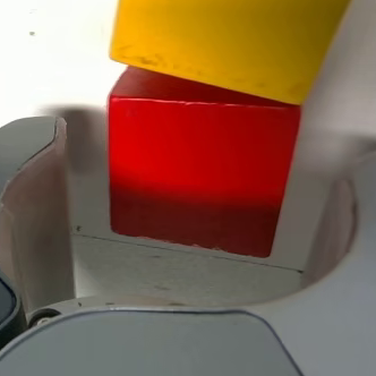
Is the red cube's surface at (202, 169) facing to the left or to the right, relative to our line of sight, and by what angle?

Left by 5°.

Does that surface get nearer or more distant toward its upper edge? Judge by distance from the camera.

Nearer.

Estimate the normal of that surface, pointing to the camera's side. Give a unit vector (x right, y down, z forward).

x=-0.10, y=0.54, z=-0.84

